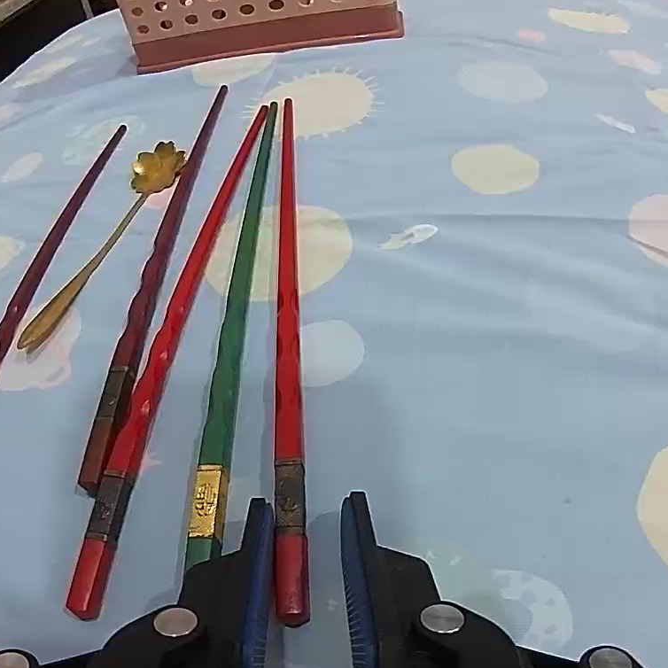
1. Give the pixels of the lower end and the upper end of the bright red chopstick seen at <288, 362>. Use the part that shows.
<292, 625> and <287, 98>
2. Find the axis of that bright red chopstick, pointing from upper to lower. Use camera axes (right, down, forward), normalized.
[0.06, 0.75, -0.66]
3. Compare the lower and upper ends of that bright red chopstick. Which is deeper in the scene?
Upper.
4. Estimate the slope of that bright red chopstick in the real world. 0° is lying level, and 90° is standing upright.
1 degree.
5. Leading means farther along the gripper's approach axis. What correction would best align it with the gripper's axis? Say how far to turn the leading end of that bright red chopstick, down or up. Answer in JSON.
{"turn": "down", "degrees": 39}
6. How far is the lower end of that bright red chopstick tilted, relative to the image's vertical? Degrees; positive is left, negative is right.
-1
